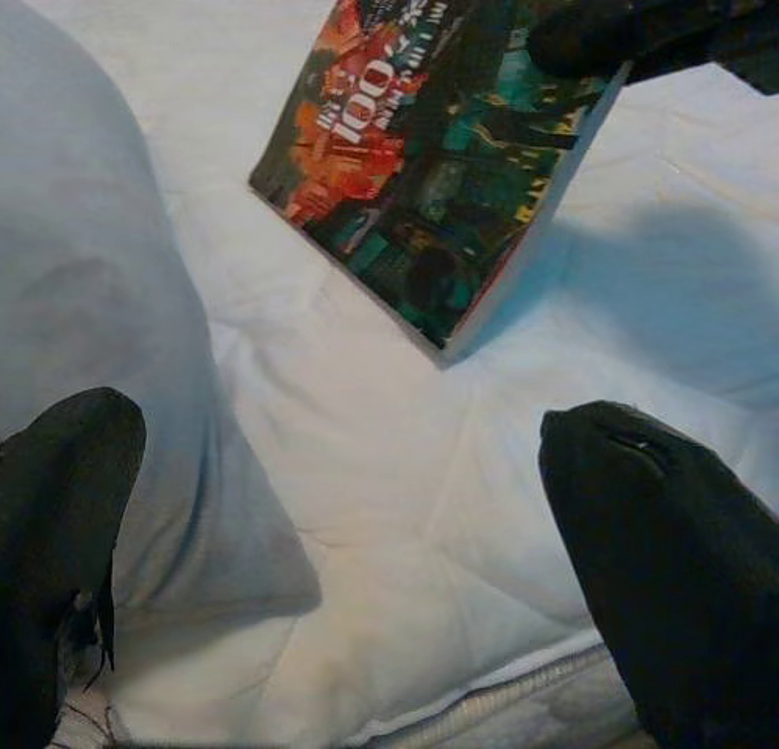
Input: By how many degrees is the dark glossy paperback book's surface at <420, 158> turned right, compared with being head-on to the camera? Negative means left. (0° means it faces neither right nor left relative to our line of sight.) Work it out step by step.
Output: Normal (right, down, forward): [-0.71, -0.01, -0.70]
Result: -45
